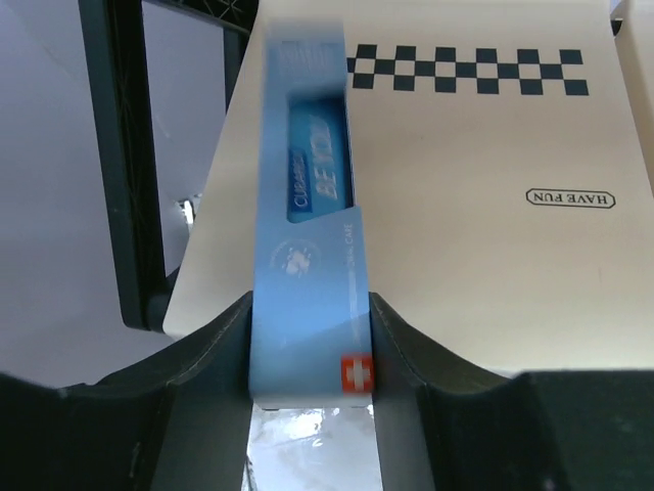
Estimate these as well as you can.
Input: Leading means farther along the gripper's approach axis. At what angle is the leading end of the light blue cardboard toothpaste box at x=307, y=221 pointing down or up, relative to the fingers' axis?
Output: up by 9°
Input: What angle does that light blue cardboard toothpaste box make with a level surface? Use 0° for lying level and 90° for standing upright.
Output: 6°
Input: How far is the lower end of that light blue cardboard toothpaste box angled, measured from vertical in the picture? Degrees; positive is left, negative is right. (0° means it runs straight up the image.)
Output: -1
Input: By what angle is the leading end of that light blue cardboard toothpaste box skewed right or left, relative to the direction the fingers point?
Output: left by 2°
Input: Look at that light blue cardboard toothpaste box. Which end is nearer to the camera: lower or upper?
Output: lower
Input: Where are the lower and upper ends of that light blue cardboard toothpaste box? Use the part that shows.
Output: x=310, y=407 and x=304, y=23
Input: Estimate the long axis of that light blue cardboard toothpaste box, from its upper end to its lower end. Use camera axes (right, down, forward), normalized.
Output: (0.04, 0.85, -0.53)
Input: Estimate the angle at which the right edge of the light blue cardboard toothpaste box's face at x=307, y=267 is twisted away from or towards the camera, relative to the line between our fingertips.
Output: towards by 3°
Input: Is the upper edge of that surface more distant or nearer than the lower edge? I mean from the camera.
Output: more distant
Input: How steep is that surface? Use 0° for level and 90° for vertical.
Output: 4°
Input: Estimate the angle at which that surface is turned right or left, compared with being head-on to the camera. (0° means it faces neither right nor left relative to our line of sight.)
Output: left by 7°
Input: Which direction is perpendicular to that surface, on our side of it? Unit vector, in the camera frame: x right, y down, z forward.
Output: (-0.07, -0.50, -0.86)
